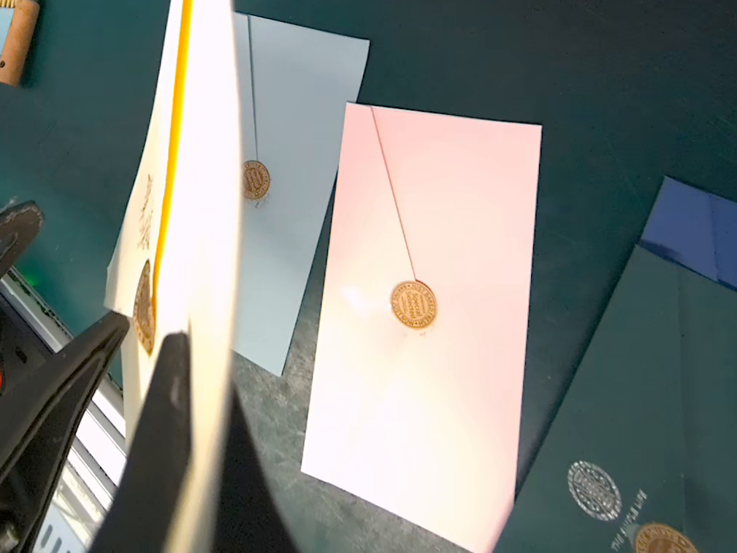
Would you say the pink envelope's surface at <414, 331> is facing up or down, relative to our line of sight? down
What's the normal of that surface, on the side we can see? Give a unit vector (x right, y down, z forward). [-0.11, 0.12, -0.99]
